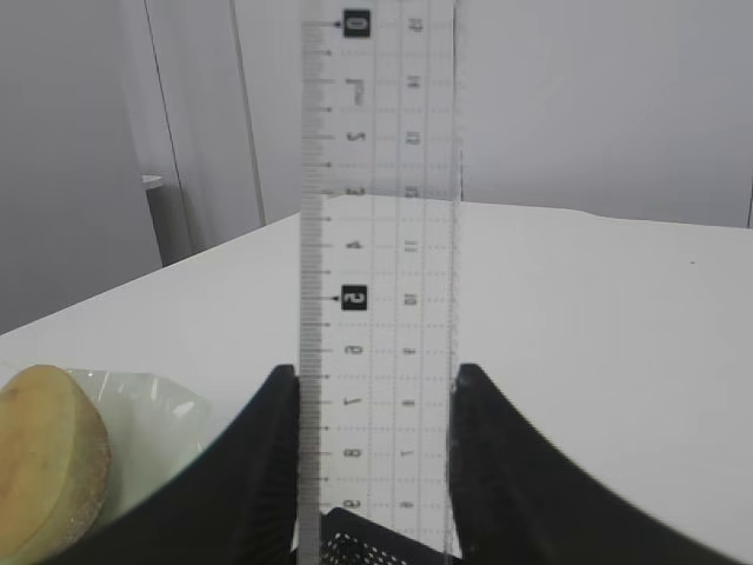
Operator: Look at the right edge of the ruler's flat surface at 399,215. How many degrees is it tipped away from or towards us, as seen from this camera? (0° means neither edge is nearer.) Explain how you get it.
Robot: Normal (right, down, forward): x=0.04, y=0.12, z=-0.99
Result: 5 degrees away
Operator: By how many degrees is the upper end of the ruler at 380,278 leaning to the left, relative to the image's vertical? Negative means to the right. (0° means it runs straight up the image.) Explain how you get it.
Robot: Ends: upper 380,0; lower 380,564
Result: 0
